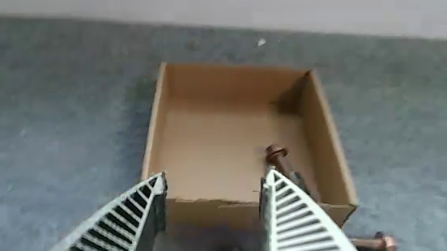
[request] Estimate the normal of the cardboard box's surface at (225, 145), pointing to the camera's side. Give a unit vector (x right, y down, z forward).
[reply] x=0.08, y=-0.67, z=-0.73
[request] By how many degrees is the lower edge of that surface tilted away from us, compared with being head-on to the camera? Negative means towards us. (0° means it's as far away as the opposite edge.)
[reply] -39
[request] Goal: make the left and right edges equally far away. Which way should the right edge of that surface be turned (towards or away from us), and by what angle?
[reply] turn it towards us by 6 degrees
